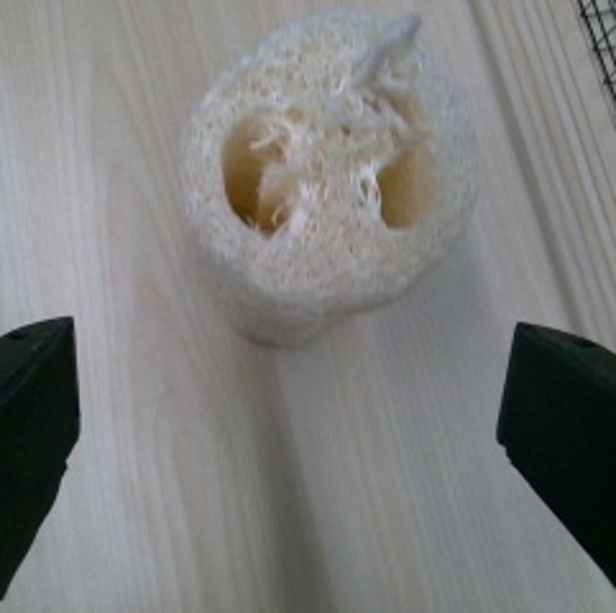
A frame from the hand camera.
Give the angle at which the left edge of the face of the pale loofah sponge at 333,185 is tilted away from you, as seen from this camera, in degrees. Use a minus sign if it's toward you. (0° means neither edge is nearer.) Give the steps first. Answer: Normal (right, down, forward): (0.08, 0.04, -1.00)
Result: -7
